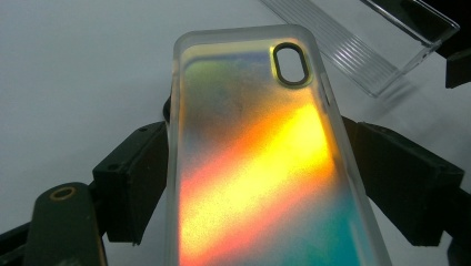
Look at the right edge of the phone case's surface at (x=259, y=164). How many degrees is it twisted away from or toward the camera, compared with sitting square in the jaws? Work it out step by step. Normal (right, down, forward): x=-0.04, y=-0.44, z=-0.90
Line between the fingertips: x=1.00, y=0.00, z=0.00
Result: Toward the camera by 2 deg.
